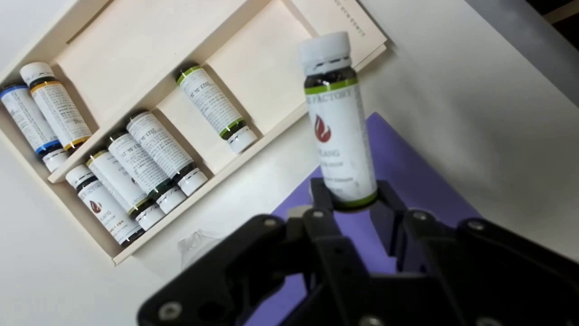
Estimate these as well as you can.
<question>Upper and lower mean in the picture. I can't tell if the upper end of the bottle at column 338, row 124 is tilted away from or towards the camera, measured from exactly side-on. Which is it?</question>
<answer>Towards the camera</answer>
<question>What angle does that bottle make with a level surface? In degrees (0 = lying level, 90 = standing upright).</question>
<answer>7°</answer>
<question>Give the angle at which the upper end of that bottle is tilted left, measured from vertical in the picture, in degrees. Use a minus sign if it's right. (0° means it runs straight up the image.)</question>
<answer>11</answer>
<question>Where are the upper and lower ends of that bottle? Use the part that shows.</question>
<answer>column 322, row 35 and column 354, row 208</answer>
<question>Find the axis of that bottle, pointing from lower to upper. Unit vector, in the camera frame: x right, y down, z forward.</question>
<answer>x=-0.22, y=-0.95, z=-0.24</answer>
